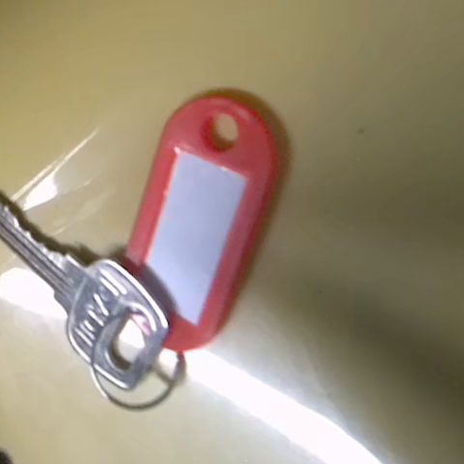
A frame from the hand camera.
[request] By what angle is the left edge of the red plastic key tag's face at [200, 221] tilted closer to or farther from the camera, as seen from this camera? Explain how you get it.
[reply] Normal (right, down, forward): (-0.31, 0.19, -0.93)
Result: 21° farther.
